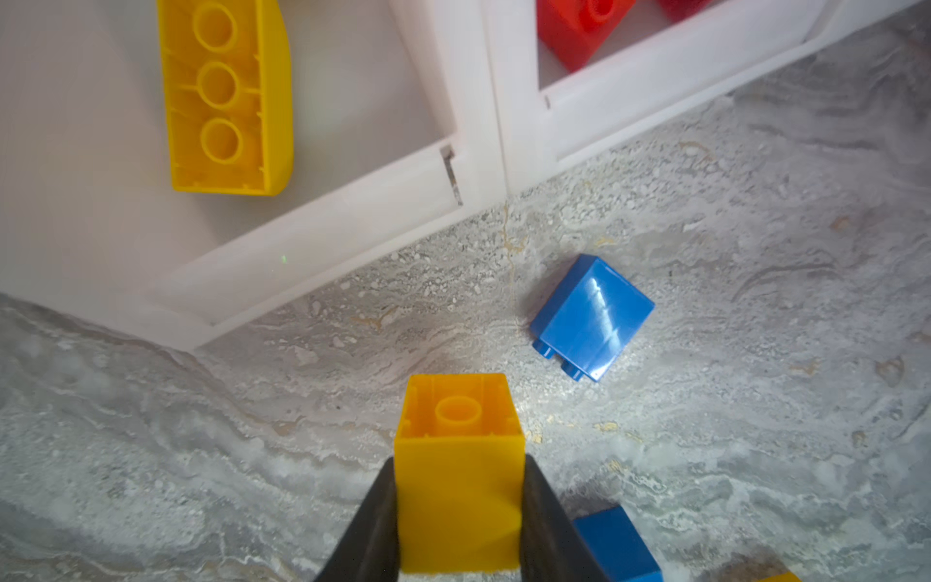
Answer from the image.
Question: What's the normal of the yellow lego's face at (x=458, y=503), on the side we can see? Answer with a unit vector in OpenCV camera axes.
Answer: x=0.03, y=0.15, z=-0.99

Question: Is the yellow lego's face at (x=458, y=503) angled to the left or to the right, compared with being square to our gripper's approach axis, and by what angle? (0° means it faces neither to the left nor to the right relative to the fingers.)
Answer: 0 degrees

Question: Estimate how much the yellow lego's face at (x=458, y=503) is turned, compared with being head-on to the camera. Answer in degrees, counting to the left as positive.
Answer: -1

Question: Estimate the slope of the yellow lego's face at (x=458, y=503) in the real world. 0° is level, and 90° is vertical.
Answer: 2 degrees

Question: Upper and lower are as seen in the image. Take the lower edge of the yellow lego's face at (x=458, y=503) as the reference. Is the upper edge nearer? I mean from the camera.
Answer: yes

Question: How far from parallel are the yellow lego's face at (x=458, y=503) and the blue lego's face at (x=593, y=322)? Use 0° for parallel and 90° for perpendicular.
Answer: 2 degrees

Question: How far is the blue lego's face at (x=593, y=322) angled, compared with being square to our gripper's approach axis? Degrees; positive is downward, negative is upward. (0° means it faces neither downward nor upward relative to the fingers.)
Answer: -18

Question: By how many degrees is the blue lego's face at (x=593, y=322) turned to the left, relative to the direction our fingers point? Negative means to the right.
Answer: -1

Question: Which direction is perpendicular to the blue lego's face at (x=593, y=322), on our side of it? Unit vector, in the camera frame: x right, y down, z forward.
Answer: x=0.04, y=0.17, z=-0.98

